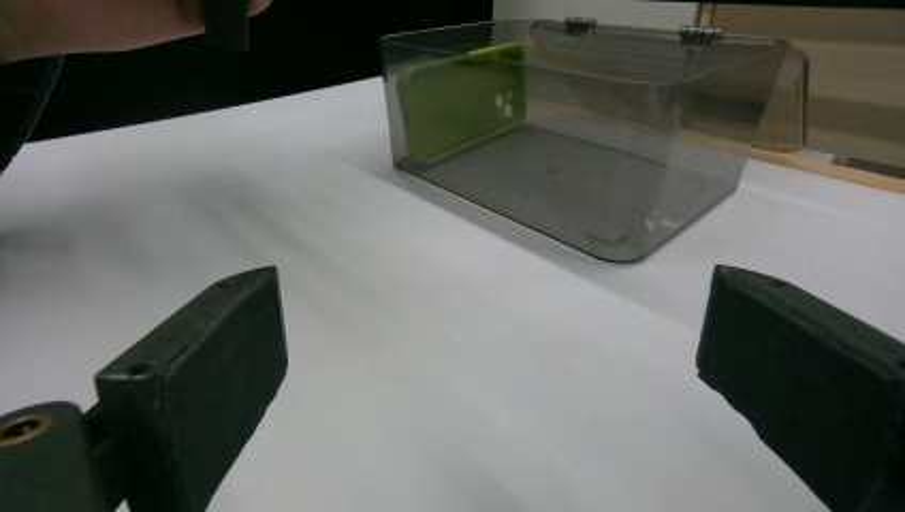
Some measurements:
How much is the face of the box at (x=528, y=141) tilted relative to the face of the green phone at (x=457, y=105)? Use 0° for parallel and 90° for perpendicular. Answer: 1 deg
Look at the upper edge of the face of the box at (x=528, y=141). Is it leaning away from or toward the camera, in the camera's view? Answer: Toward
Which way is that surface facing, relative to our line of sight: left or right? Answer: Left
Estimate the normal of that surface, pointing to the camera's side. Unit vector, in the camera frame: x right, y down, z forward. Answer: x=-0.75, y=0.39, z=-0.54
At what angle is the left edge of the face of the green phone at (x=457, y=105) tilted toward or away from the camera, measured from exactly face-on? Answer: 50 deg away
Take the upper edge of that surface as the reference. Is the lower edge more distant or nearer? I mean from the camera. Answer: More distant
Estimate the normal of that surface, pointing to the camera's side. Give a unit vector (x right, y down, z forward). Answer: x=-0.76, y=0.39, z=-0.53
